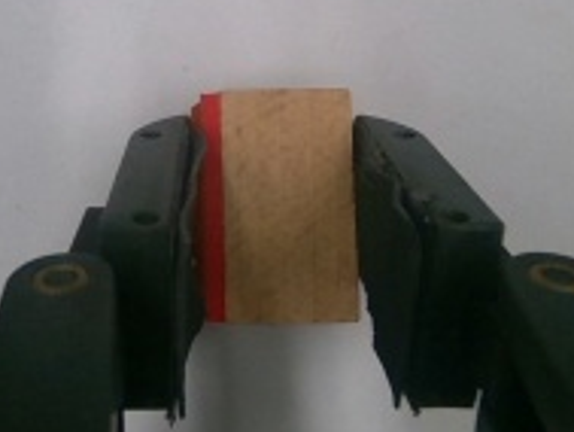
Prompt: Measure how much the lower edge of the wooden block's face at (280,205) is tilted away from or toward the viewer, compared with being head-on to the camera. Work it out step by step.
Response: Normal (right, down, forward): x=0.11, y=0.08, z=-0.99
Result: Away by 4 degrees.

